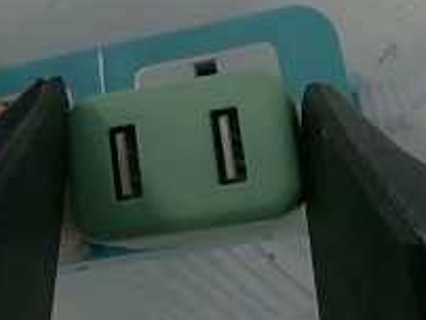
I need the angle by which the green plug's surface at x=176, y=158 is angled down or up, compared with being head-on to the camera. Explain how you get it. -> Normal (right, down, forward): x=-0.12, y=-0.07, z=-0.99
Result: up by 4°
